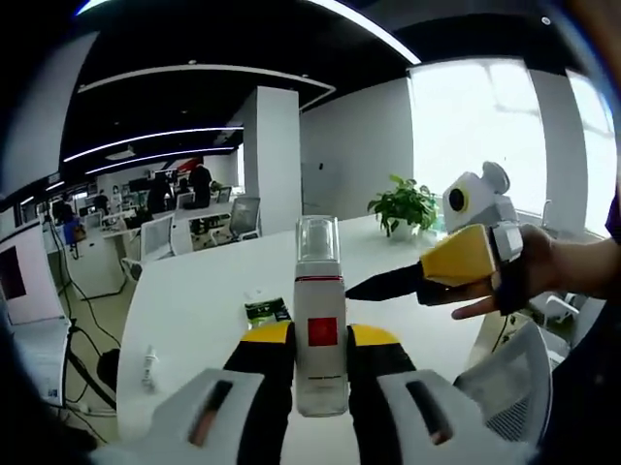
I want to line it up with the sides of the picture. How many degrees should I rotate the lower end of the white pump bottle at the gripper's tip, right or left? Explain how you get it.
Ends: lower (322, 415); upper (316, 216)
Result: Turn it left by 2 deg
